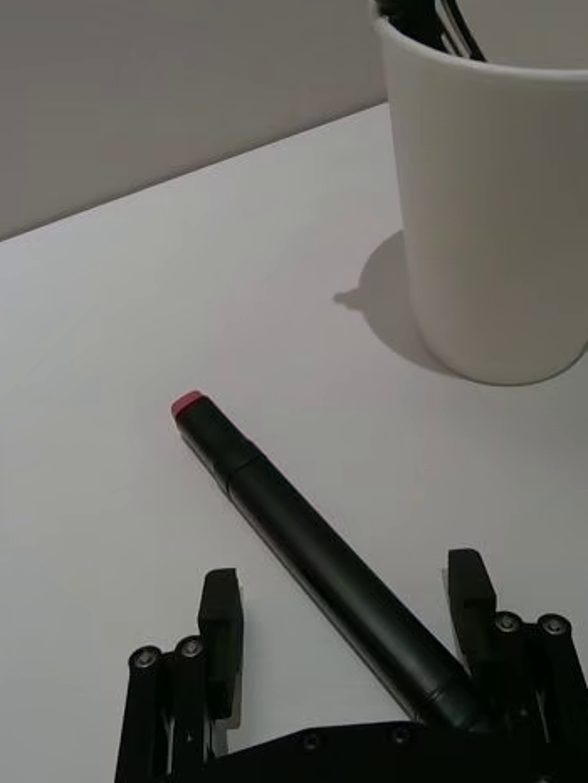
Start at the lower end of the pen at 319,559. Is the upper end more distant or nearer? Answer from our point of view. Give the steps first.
Ends: upper 181,397; lower 476,741
Axis, lower to upper (right, down, forward): (-0.57, -0.54, 0.61)
Result: More distant.
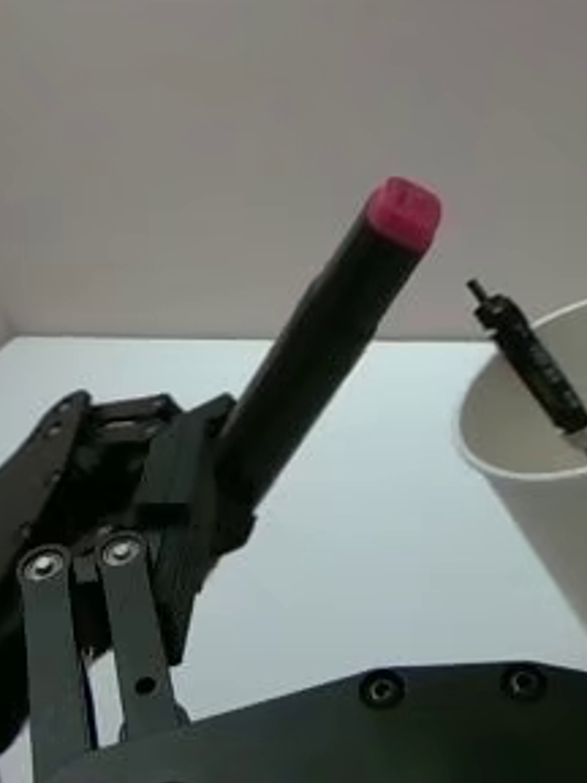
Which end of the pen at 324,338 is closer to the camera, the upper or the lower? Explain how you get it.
Ends: lower 219,499; upper 422,186
Axis, upper to lower (right, down, forward): (-0.41, 0.62, 0.67)
Result: The upper end.
